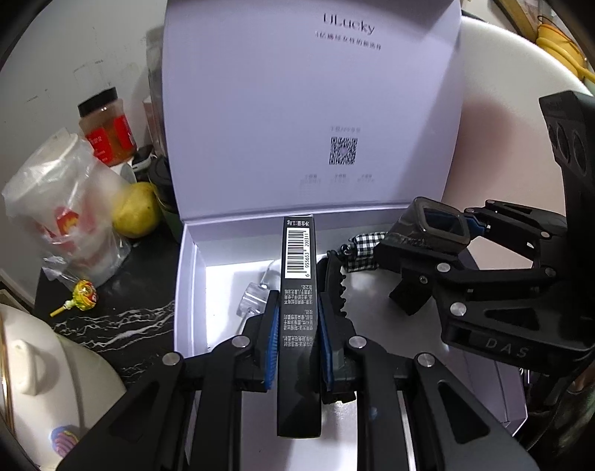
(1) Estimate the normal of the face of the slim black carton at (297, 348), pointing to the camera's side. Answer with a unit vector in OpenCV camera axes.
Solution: [0.05, -0.58, -0.82]
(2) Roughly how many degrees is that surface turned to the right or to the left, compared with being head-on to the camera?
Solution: to the right by 3°
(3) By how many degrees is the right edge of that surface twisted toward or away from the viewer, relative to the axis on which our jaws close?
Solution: away from the viewer by 2°
